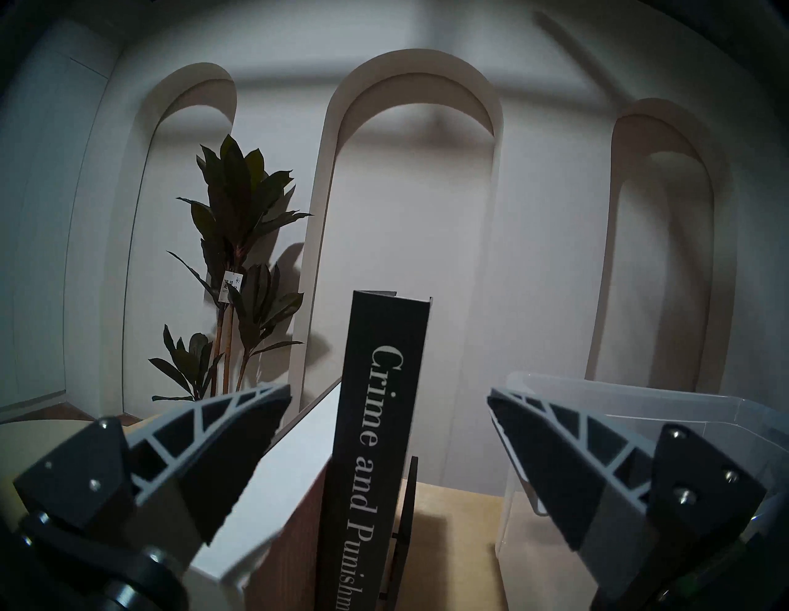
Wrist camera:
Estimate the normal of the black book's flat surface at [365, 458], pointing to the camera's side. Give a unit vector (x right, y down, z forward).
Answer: [-0.07, 0.07, -1.00]
